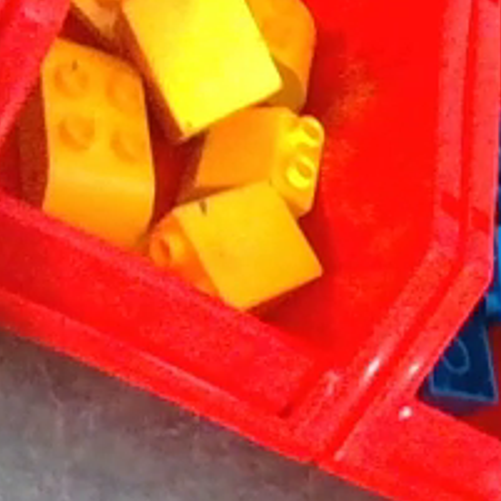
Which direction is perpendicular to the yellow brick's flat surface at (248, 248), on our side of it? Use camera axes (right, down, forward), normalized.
x=0.54, y=-0.43, z=-0.72
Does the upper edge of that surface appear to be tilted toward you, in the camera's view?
No.
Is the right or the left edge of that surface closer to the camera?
Left.
